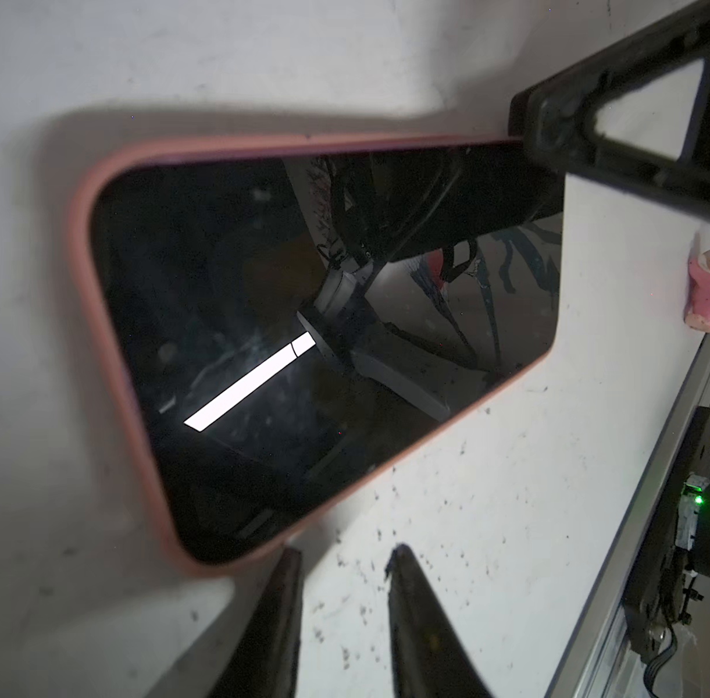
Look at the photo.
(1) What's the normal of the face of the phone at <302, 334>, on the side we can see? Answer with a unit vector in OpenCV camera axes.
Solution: [0.63, 0.17, -0.75]
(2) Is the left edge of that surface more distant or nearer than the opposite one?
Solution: Nearer.
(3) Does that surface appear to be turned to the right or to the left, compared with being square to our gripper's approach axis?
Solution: Right.
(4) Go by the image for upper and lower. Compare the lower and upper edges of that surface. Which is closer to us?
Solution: Upper.
